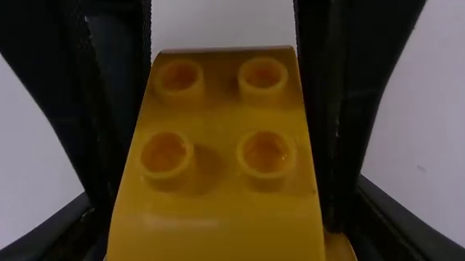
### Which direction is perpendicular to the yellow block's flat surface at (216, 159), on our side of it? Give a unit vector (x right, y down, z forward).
[-0.05, -0.48, -0.88]

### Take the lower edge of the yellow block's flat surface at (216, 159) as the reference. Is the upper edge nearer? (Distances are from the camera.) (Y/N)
N

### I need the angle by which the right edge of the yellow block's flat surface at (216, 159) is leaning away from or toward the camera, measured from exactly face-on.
6 deg toward

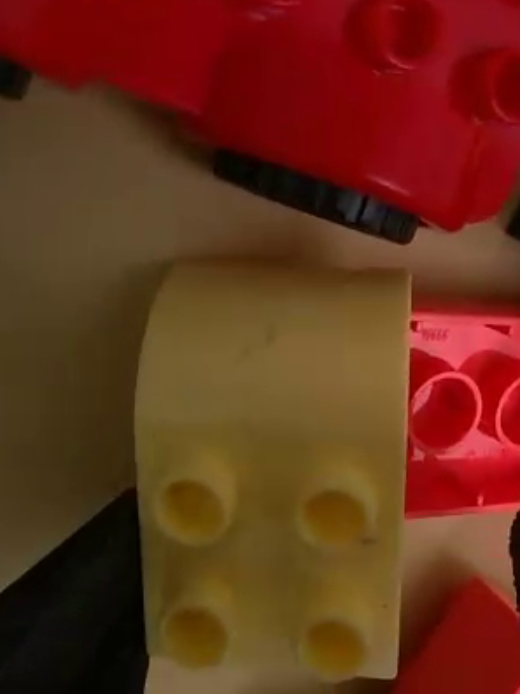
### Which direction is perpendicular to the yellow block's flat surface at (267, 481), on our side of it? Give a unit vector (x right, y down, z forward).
[-0.08, 0.16, -0.98]

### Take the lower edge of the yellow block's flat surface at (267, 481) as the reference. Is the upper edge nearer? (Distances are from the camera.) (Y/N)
Y

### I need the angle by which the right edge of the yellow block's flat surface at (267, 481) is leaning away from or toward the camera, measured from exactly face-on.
4 deg toward

